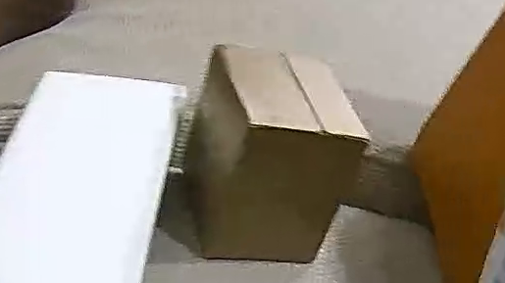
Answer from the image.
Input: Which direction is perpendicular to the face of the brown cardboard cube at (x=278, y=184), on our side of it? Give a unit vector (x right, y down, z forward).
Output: (0.19, 0.54, -0.82)
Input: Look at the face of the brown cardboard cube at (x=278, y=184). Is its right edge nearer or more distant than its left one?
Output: more distant
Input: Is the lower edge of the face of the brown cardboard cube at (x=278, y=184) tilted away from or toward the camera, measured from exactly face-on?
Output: away
